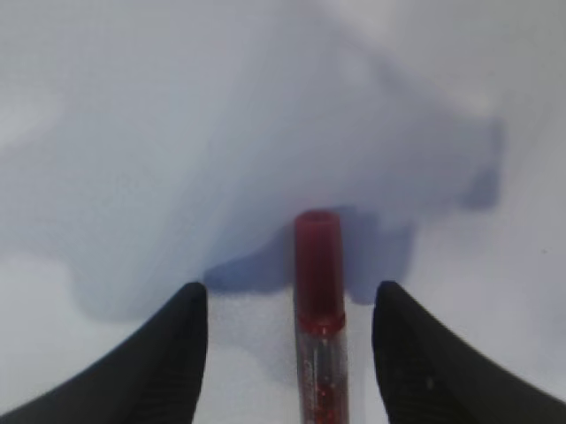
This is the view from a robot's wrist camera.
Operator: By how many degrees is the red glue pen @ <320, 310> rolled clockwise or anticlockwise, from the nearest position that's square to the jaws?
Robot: 3 degrees anticlockwise.
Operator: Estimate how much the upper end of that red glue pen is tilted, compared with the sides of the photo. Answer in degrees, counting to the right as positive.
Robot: -2
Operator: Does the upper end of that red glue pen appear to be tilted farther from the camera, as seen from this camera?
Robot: No.
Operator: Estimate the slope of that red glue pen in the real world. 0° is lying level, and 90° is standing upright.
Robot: 2 degrees.
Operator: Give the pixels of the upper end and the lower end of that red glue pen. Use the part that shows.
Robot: <317, 211> and <324, 423>
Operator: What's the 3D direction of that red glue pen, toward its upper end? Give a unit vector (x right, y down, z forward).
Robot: x=-0.05, y=-0.97, z=-0.25
